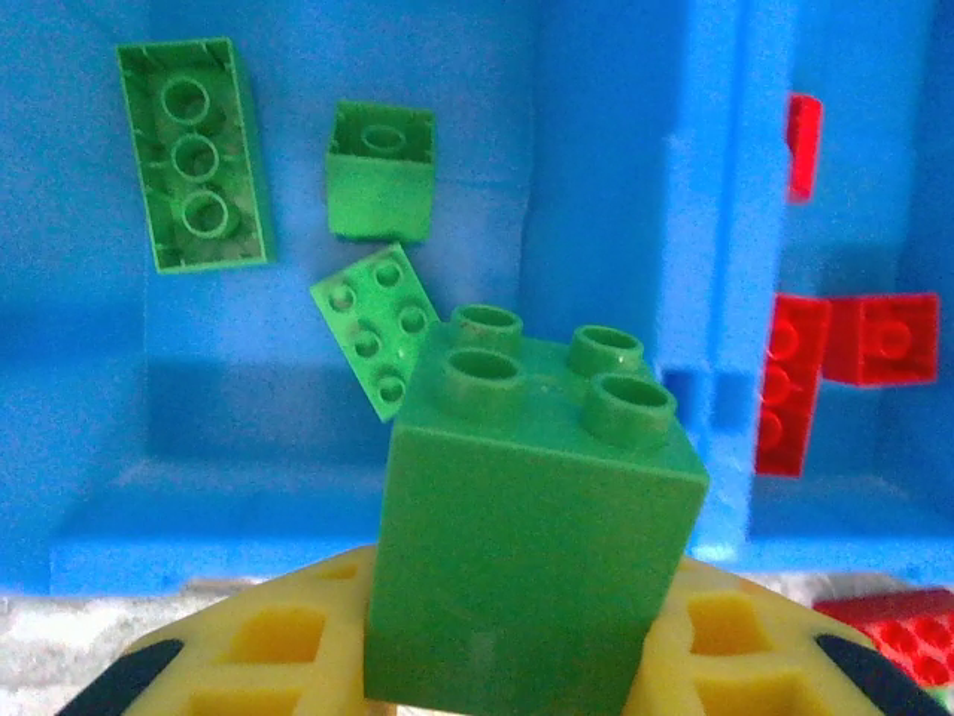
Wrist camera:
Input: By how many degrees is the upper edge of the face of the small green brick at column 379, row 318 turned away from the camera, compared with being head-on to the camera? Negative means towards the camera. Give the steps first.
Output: Normal (right, down, forward): (0.17, 0.08, -0.98)
Result: -1
